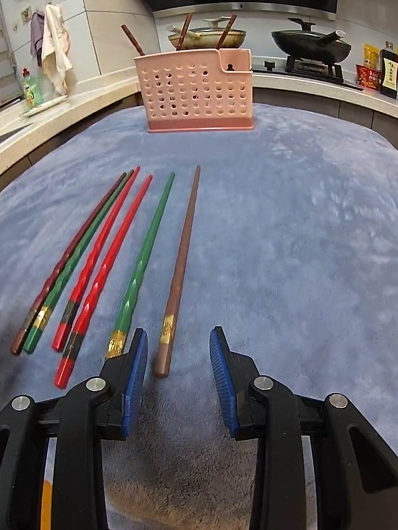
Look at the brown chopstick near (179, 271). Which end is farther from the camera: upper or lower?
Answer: The upper end.
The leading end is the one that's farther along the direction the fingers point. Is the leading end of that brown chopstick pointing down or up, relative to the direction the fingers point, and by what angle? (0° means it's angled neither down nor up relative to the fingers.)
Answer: 36° up.
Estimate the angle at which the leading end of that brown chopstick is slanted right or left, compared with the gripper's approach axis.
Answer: 10° right.
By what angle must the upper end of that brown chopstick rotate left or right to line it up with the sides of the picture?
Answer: Turn it 11° left.
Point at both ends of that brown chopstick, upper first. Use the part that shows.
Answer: (199, 165) and (159, 378)
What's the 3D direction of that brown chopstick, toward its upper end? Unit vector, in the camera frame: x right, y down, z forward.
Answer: (0.09, -0.74, 0.66)
